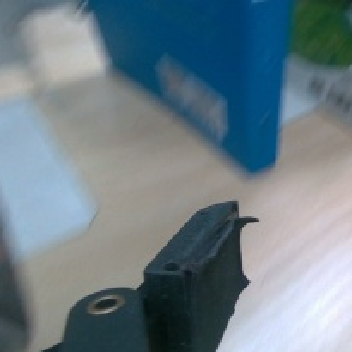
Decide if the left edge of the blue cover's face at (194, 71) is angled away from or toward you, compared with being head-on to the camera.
Away

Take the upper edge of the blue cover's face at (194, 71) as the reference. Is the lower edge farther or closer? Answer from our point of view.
Farther

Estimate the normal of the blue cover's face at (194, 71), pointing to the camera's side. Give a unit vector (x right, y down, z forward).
[-0.79, 0.52, -0.31]

